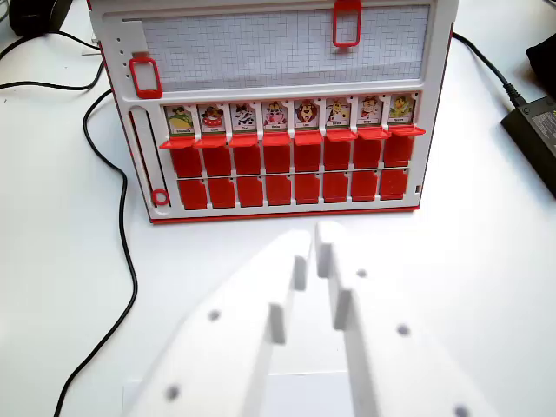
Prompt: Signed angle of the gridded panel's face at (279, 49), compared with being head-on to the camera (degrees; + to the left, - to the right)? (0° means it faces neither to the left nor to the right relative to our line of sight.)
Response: -2

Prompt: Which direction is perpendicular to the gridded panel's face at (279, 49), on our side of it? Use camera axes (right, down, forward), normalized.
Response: x=0.04, y=0.50, z=-0.87

